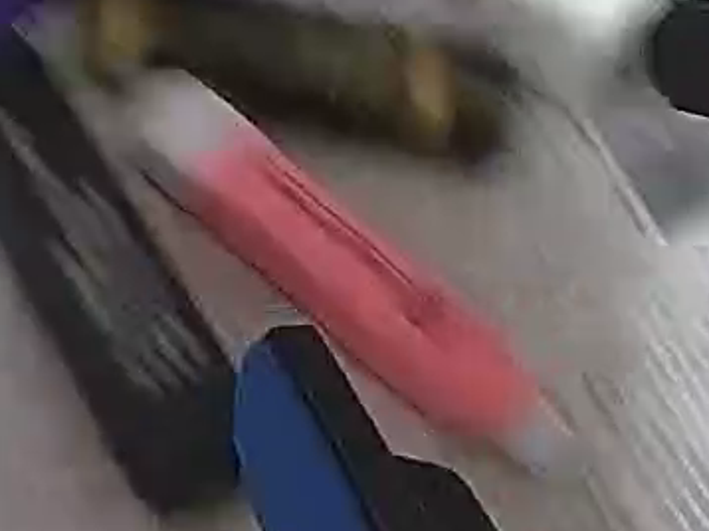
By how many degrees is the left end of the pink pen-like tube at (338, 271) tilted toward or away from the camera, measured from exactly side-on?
2° toward
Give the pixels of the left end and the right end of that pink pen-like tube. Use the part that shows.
(129, 91) and (543, 452)
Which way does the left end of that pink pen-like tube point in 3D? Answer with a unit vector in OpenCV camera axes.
(-0.76, -0.65, -0.04)
